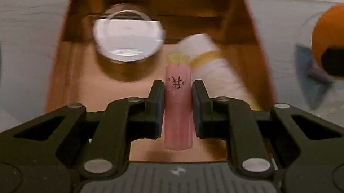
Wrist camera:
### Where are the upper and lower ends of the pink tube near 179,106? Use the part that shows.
179,63 and 178,149

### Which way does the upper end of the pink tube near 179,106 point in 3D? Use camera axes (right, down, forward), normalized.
[0.02, -1.00, 0.05]

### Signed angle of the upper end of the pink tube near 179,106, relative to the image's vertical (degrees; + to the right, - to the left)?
1

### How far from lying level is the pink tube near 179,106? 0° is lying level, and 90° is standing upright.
21°

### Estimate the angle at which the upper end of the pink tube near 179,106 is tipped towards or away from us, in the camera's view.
1° away from us

